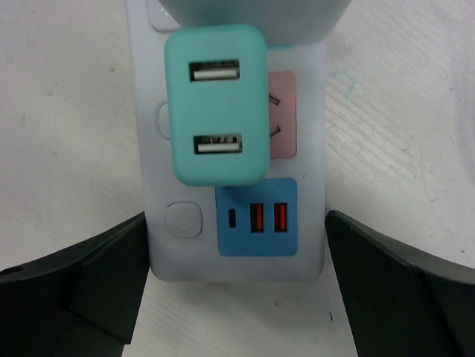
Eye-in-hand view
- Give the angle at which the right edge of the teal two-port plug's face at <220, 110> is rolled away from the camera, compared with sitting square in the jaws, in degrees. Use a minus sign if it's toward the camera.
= -1
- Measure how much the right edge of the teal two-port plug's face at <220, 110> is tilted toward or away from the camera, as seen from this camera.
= toward by 6 degrees
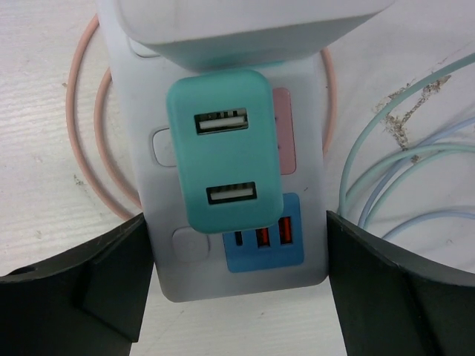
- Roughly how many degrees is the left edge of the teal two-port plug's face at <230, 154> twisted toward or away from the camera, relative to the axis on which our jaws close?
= toward by 4 degrees
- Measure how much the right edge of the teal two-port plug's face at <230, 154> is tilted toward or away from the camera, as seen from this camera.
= away by 2 degrees
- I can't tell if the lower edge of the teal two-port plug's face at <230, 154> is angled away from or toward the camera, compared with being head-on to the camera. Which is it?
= away
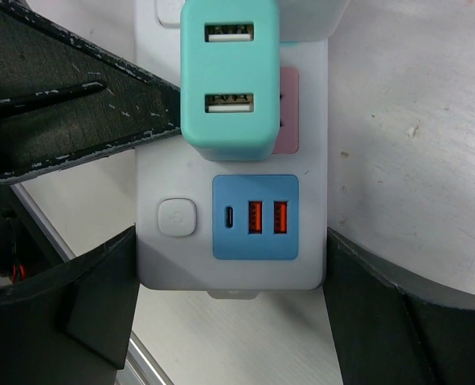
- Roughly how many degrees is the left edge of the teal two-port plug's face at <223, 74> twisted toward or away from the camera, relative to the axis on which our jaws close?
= away by 4 degrees
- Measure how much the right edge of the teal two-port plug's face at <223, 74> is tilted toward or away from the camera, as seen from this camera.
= toward by 7 degrees
